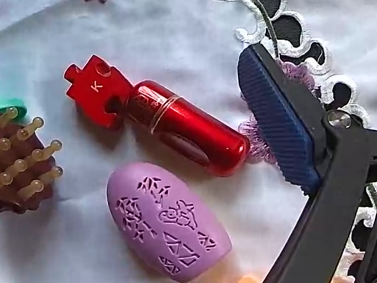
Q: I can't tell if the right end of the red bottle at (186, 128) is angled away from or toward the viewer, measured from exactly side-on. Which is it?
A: Toward
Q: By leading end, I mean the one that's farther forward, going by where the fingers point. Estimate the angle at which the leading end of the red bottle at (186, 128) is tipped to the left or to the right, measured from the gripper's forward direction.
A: 46 degrees left
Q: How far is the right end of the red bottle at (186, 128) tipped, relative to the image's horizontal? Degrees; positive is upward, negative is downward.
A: -35
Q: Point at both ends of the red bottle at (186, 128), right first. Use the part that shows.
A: (241, 165) and (131, 89)
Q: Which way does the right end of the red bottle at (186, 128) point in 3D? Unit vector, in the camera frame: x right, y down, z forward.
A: (0.79, 0.59, -0.17)
